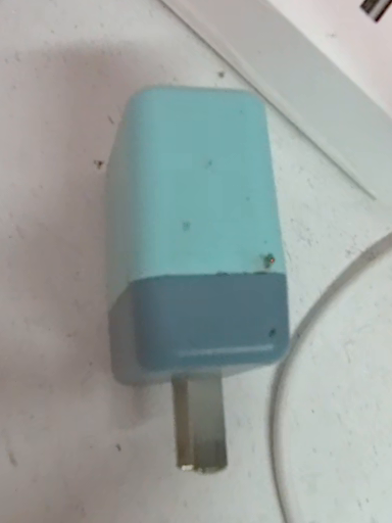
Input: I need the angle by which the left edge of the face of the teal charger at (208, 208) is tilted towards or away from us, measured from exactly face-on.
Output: 13 deg towards
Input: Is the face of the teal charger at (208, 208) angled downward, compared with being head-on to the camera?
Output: no
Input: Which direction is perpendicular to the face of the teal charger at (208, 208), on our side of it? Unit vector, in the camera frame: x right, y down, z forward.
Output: x=0.20, y=-0.23, z=-0.95
